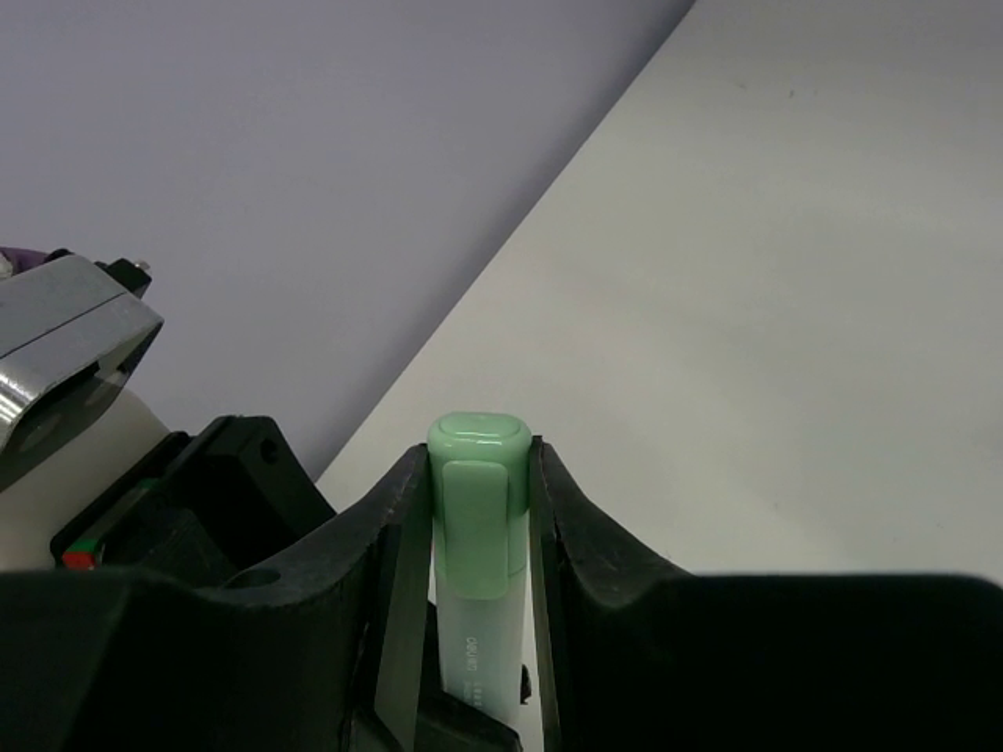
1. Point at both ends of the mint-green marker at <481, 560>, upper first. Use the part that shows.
<483, 414> and <480, 725>
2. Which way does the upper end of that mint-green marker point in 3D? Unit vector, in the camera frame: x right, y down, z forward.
(0.02, -0.86, -0.51)
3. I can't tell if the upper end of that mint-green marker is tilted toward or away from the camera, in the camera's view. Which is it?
Toward
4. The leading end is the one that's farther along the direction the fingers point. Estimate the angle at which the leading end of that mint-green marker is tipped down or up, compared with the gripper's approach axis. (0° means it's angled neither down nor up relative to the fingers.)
71° up
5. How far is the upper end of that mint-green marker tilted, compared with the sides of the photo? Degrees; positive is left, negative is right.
-1
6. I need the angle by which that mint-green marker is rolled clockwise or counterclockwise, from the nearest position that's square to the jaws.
3° clockwise
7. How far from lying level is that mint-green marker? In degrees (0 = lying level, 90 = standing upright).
47°
